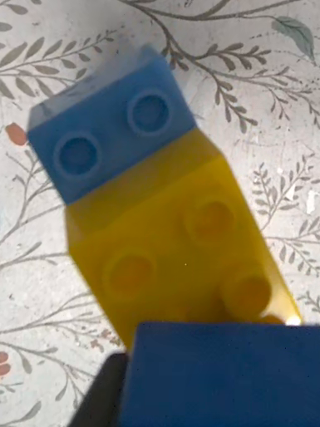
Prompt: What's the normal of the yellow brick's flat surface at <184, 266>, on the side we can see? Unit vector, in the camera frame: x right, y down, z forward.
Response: x=0.02, y=0.29, z=-0.96

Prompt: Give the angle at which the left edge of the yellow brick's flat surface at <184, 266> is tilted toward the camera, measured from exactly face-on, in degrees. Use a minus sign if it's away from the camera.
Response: 4

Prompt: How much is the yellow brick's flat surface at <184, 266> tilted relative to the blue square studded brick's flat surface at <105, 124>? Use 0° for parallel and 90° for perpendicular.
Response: 1°.

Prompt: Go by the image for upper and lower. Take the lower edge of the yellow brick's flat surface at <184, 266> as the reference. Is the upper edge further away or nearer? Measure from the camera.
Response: Nearer.

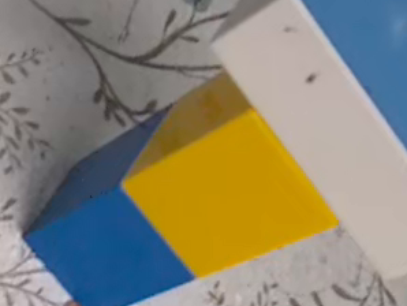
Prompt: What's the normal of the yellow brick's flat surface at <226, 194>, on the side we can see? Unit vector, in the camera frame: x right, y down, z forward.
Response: x=-0.36, y=0.61, z=-0.71

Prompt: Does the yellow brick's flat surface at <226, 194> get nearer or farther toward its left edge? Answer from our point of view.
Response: Farther.

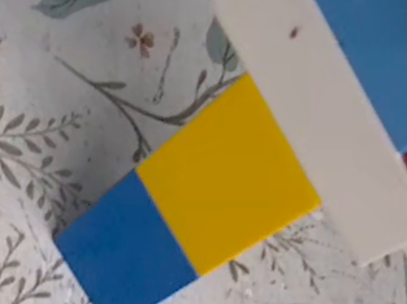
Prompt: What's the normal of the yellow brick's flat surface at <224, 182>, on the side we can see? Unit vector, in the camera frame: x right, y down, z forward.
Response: x=-0.53, y=0.31, z=-0.79

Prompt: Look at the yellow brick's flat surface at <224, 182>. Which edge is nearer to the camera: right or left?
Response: Right.

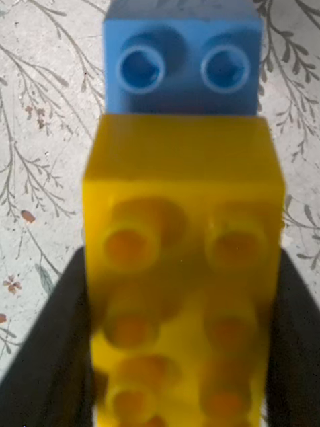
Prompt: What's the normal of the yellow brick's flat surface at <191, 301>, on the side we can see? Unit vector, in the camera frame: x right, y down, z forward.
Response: x=-0.06, y=0.50, z=-0.86

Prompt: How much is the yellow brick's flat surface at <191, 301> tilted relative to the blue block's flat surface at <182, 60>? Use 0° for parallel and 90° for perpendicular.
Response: 4°.

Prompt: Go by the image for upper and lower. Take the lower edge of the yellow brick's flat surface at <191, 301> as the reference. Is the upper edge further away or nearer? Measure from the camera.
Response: Nearer.

